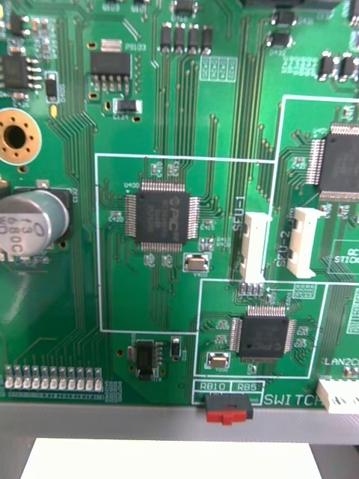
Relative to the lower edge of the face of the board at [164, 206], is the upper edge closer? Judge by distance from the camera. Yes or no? yes
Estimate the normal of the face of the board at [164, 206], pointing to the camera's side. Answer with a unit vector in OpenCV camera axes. x=0.03, y=0.27, z=-0.96
